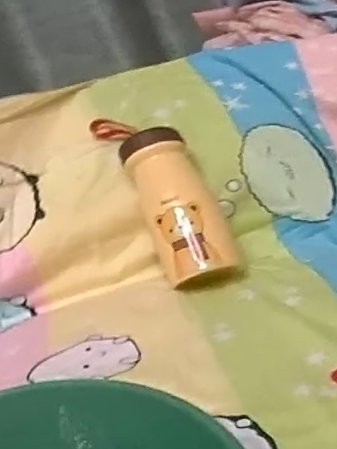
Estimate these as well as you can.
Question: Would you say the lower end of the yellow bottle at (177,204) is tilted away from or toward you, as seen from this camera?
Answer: toward

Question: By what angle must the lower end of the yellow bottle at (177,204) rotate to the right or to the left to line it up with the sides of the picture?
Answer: turn it left by 23 degrees

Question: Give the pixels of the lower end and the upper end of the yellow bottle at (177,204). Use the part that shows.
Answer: (207,280) and (143,129)

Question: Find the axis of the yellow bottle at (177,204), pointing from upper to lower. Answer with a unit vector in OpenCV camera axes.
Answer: (0.32, 0.88, -0.36)

